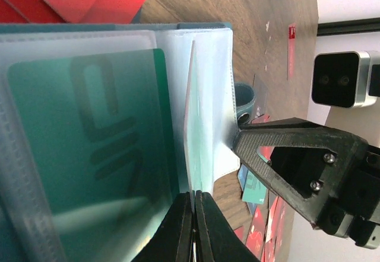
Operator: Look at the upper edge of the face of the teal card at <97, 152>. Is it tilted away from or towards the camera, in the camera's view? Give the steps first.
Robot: Normal (right, down, forward): (0.84, 0.14, -0.52)
Result: towards the camera
